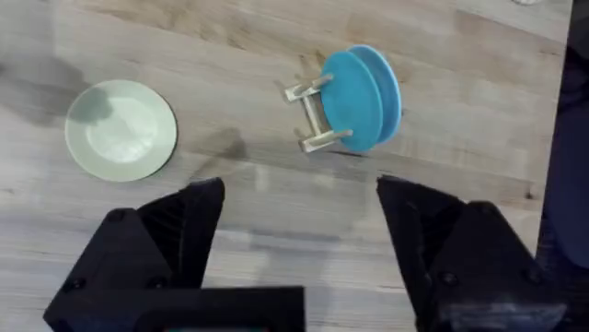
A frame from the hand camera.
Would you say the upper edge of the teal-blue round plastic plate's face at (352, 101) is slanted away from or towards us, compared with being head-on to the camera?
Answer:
Towards.
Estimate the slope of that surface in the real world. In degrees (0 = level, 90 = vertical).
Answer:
82°.
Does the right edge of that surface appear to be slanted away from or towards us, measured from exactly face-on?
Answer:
Towards.
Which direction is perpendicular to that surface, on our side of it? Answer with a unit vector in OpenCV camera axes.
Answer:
x=-0.88, y=0.33, z=-0.35
